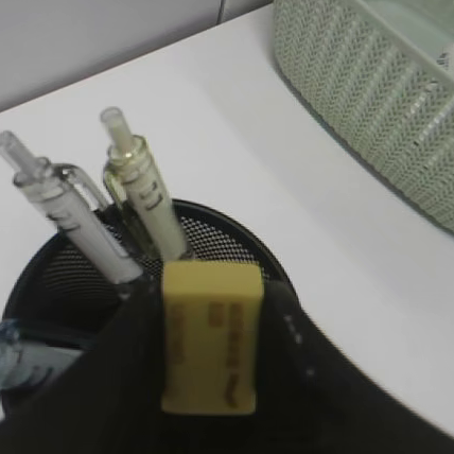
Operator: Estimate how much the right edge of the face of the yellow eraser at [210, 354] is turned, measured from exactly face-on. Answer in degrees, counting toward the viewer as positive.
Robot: 2
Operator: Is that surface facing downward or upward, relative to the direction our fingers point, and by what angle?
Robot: down by 1 degree
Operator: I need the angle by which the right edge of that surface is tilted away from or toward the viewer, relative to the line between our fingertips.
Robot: toward by 2 degrees
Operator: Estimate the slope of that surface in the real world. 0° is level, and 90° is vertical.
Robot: 54 degrees
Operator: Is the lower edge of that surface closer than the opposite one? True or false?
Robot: false
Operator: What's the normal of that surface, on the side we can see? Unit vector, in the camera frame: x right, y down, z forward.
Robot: x=0.00, y=0.46, z=-0.89
